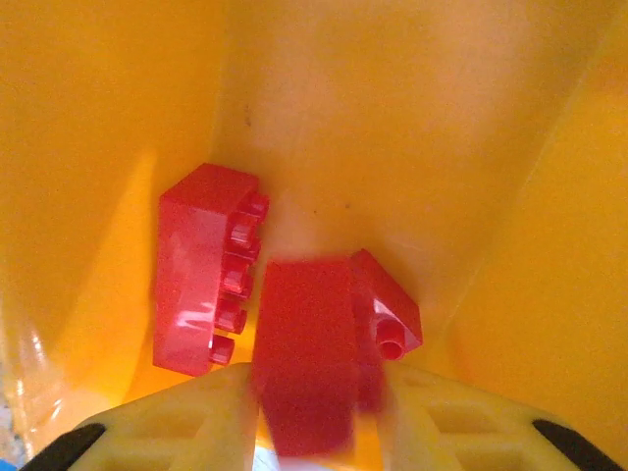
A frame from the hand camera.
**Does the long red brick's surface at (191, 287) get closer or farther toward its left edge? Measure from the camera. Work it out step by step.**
Normal (right, down, forward): [-0.15, 0.44, -0.89]
Result: farther

